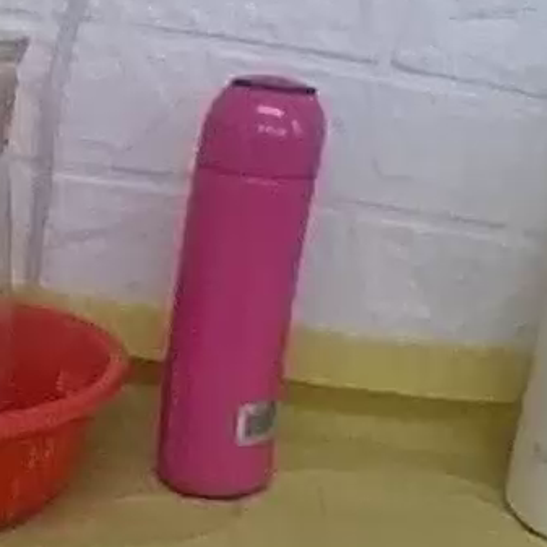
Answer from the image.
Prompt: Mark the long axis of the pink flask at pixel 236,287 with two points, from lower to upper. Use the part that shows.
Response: 213,500 and 276,77

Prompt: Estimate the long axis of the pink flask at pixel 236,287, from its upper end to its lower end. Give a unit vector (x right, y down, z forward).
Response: x=-0.13, y=0.97, z=0.19

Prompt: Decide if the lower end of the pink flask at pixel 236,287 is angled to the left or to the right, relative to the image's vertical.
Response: Left

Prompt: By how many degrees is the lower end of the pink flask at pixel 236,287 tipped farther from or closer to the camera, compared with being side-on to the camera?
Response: Farther by 12°

